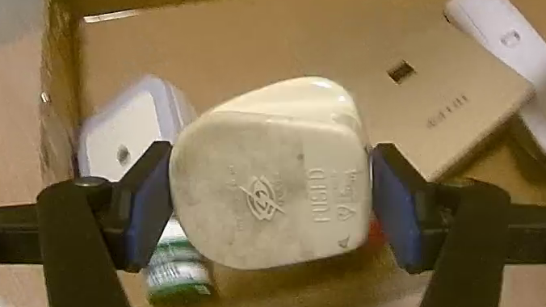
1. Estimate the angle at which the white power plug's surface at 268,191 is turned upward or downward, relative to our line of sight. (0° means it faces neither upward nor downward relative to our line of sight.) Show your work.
Normal (right, down, forward): x=-0.15, y=0.36, z=-0.92
Result: 25 deg down.
